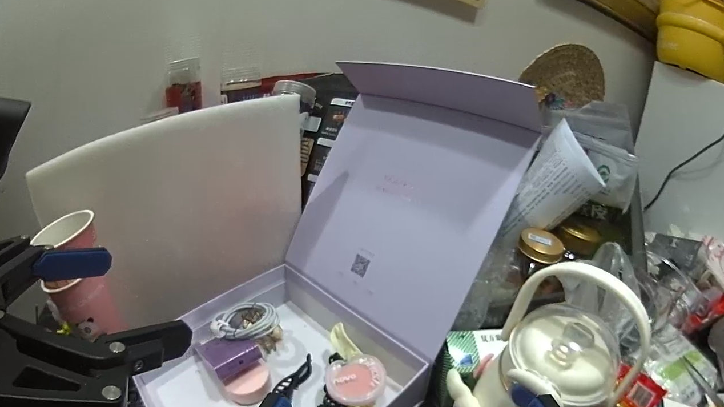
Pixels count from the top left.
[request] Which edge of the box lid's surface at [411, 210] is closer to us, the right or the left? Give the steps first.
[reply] Normal (right, down, forward): x=-0.60, y=-0.26, z=-0.76
Result: Right
